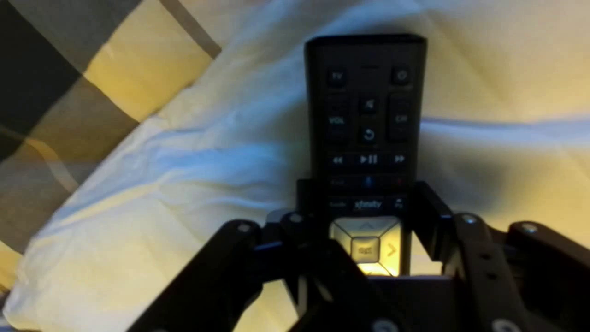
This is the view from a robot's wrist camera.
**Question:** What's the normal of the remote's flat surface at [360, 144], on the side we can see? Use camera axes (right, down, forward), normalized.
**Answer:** x=-0.01, y=0.23, z=-0.97

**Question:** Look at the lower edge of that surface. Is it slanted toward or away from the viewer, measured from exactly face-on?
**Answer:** away

